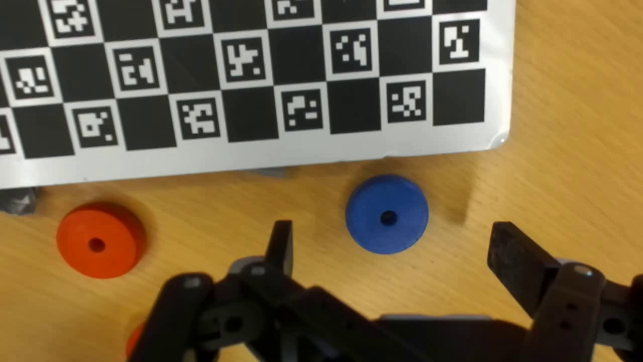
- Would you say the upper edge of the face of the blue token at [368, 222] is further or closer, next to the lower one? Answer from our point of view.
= Closer.
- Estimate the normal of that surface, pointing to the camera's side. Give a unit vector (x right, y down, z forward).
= x=0.01, y=0.29, z=-0.96
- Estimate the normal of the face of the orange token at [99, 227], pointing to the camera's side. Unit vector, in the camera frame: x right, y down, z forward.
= x=0.01, y=0.31, z=-0.95
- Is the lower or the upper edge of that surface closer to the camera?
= The upper edge.
